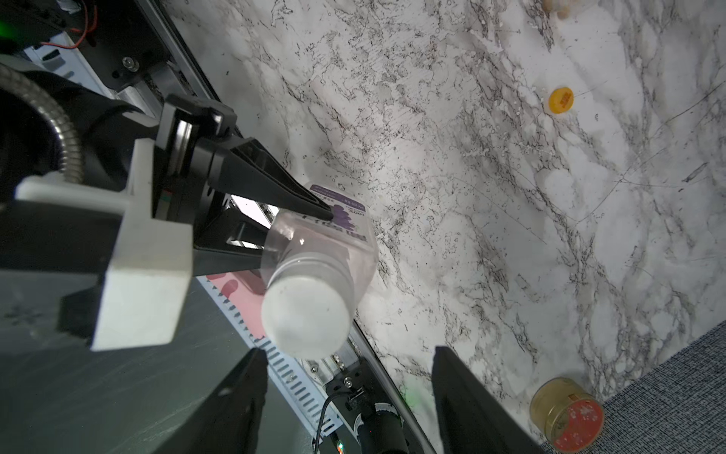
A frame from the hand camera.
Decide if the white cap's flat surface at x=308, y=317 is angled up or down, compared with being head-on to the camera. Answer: down
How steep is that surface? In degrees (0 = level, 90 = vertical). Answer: 6°
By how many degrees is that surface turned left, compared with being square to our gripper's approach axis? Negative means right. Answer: -2
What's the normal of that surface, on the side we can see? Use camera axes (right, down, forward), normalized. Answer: [0.07, 0.21, -0.97]
